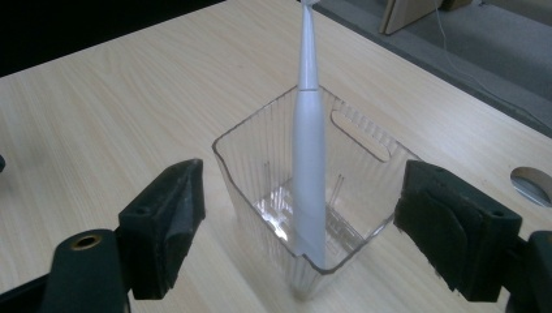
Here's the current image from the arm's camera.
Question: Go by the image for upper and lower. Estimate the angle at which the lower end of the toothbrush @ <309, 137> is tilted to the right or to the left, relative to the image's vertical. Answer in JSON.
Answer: {"direction": "right", "degrees": 1}

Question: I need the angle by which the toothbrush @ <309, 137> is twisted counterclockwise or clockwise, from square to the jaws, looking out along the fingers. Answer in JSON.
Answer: {"direction": "CCW", "degrees": 1}

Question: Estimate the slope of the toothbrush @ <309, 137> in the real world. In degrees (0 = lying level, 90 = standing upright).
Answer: 40°.

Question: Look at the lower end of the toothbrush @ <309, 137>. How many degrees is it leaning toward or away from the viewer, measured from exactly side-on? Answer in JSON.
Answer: {"direction": "away", "degrees": 1}

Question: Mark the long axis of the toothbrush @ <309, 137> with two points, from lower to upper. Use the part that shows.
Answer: <310, 267> and <307, 0>

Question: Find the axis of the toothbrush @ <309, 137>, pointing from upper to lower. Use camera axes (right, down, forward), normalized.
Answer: x=0.02, y=1.00, z=0.07

